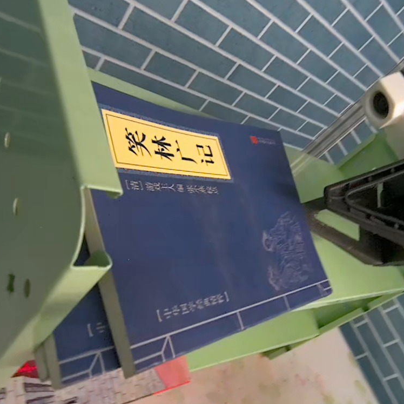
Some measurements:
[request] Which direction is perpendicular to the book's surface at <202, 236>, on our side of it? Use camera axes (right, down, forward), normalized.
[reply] x=0.62, y=-0.45, z=-0.64
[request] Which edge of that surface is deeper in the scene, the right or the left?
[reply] Right
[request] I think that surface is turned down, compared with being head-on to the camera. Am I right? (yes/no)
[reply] No
